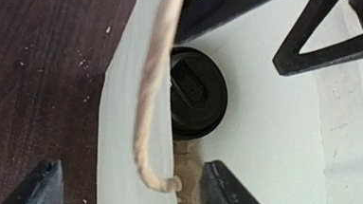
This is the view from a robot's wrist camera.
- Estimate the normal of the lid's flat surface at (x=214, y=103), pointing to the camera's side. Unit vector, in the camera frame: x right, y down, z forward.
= [0.43, -0.11, -0.90]
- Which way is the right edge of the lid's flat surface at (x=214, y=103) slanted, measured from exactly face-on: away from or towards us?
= Away
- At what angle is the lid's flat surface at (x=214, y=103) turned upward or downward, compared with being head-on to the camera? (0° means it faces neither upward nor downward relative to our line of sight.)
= 7° up
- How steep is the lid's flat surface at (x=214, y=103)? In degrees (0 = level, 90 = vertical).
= 9°
